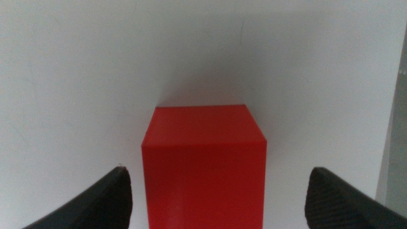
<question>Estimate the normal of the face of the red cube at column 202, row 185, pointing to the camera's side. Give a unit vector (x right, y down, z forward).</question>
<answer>(0.07, 0.30, -0.95)</answer>
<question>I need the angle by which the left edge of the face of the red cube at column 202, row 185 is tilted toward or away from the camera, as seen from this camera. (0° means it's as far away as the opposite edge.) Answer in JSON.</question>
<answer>{"direction": "toward", "degrees": 5}</answer>
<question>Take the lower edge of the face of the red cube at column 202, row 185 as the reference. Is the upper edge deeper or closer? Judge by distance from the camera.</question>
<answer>Closer</answer>
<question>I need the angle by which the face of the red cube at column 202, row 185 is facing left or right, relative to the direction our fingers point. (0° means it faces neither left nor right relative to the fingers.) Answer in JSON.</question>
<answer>{"direction": "right", "degrees": 5}</answer>
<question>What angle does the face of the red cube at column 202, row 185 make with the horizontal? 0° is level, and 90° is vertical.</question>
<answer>2 deg</answer>
